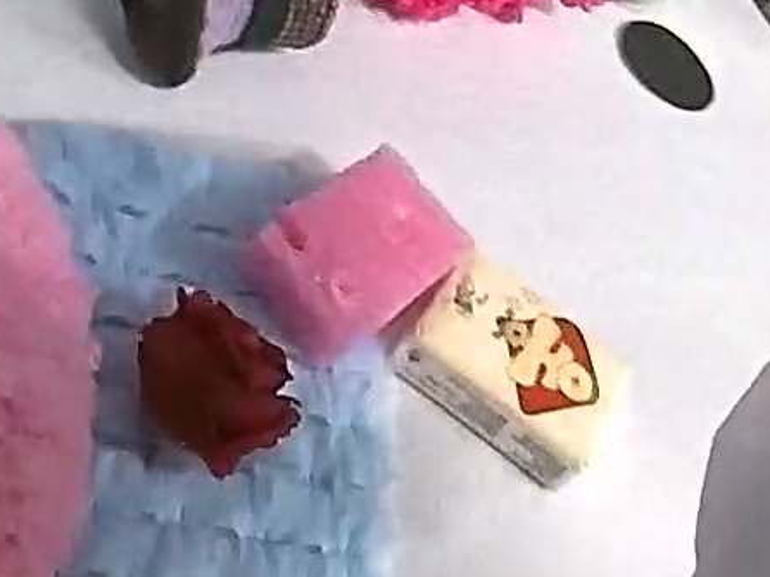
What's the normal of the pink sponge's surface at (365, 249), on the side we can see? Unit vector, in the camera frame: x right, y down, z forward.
x=0.42, y=-0.43, z=-0.80

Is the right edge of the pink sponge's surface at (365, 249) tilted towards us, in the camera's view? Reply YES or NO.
NO

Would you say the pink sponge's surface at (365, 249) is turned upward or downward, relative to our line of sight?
Up.

